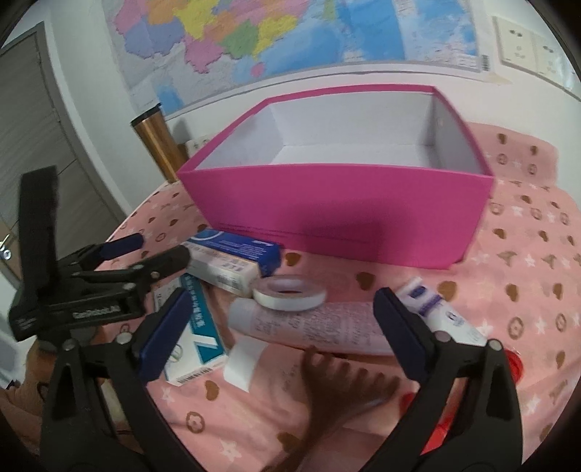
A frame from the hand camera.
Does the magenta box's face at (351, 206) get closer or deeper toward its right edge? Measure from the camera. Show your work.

Normal (right, down, forward): x=-0.37, y=0.75, z=-0.55
Result: Closer.

